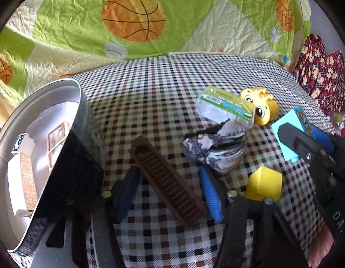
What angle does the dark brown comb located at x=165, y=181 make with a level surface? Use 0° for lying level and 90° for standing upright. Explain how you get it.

Ends: lower x=197, y=221; upper x=135, y=138
Axis, upper to lower (right, down, forward): x=0.59, y=0.65, z=-0.48
Up: x=0.00, y=-0.62, z=-0.78
Result: 2 degrees.

